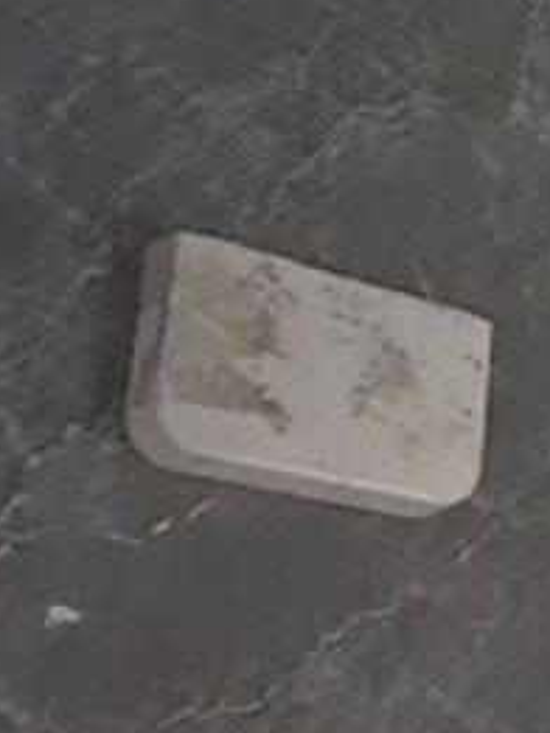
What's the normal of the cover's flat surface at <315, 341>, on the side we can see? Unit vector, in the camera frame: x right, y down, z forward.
[0.47, -0.24, -0.85]

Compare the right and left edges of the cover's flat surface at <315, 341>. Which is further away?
right

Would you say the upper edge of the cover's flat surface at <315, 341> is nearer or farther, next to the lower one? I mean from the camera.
farther

